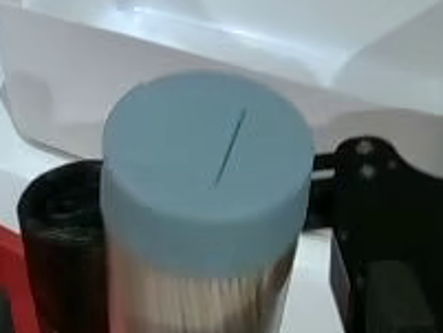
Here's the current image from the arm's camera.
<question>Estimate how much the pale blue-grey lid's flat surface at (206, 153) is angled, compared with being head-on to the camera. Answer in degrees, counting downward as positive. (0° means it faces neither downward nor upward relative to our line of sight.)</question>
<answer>-43</answer>
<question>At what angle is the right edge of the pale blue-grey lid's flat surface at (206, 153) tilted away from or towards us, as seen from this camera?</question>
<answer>away by 2°</answer>
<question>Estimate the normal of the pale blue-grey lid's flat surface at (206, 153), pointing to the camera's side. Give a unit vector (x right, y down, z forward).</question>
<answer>x=0.04, y=-0.67, z=-0.74</answer>
